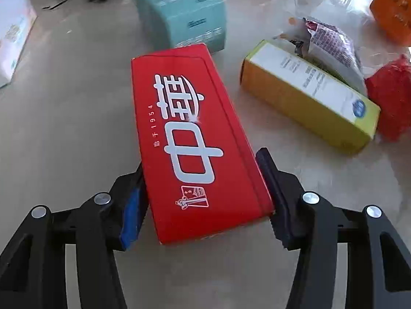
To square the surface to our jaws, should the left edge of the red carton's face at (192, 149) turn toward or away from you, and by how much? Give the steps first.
Normal (right, down, forward): x=0.01, y=-0.38, z=-0.93
Line between the fingertips: x=1.00, y=0.00, z=0.01
Result: 0°
